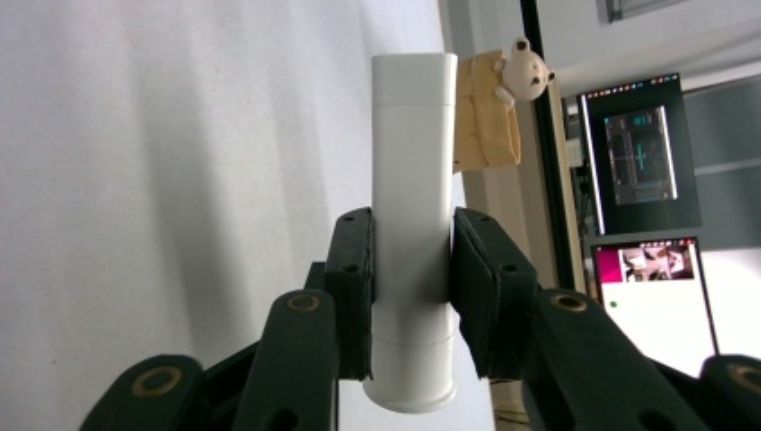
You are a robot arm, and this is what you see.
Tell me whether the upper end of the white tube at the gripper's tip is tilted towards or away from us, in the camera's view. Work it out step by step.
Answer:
Ends: upper [411, 55]; lower [414, 412]
Axis, lower to upper (right, down, forward): x=-0.02, y=-0.98, z=-0.19
Result: towards
